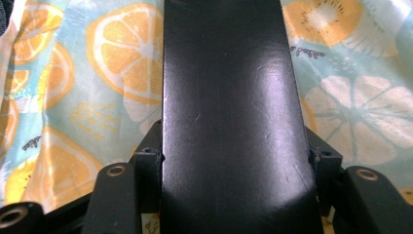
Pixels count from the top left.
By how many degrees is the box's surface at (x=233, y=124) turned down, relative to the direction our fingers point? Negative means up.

-38

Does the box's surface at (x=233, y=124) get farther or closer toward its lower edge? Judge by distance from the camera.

Closer

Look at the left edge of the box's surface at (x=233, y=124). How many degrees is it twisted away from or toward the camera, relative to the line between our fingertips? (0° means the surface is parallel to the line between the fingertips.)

1° toward

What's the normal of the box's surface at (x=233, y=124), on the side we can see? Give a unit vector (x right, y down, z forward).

x=0.03, y=-0.34, z=-0.94

